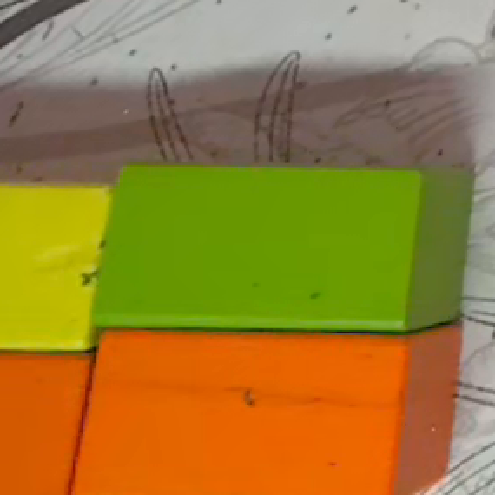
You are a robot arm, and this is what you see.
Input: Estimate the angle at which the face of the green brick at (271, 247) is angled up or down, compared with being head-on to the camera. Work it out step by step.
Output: Normal (right, down, forward): x=-0.46, y=-0.02, z=-0.89
Result: up by 1°
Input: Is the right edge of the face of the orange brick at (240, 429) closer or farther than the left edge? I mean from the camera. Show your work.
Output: Normal (right, down, forward): x=-0.47, y=-0.02, z=-0.88
Result: closer
